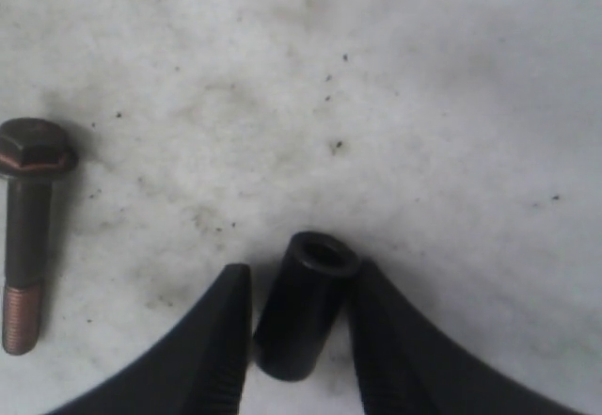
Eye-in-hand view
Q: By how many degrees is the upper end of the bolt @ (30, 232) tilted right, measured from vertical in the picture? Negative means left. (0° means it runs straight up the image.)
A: 4
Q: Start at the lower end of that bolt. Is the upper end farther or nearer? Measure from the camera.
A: Nearer.
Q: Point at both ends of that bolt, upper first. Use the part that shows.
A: (38, 118) and (21, 354)
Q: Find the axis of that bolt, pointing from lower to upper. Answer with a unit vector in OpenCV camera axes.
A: [0.32, -0.80, -0.51]
